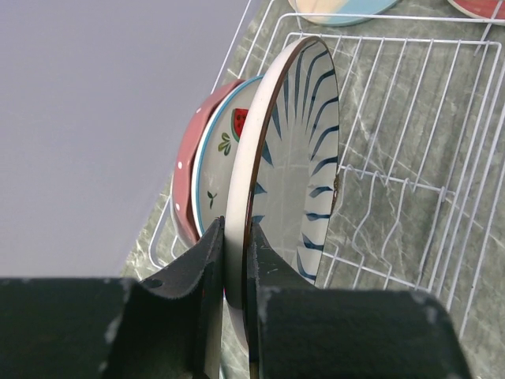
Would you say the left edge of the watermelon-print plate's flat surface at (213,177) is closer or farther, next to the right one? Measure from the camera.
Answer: Closer
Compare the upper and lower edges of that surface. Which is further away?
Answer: Lower
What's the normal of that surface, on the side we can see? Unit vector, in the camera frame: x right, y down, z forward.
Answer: x=0.78, y=0.17, z=-0.60
